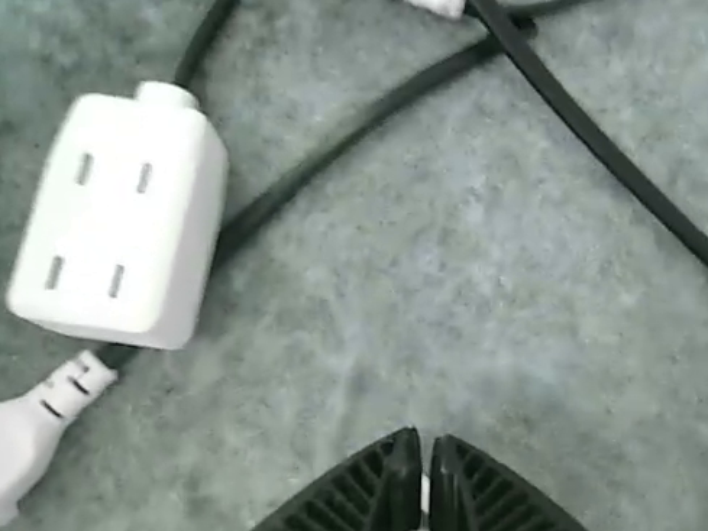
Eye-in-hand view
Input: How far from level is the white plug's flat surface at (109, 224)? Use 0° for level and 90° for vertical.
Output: 8 degrees.
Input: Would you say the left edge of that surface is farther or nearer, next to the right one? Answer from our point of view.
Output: Farther.
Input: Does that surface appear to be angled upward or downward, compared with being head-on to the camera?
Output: Up.
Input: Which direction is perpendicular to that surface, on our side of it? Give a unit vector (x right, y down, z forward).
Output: [-0.11, -0.30, -0.95]
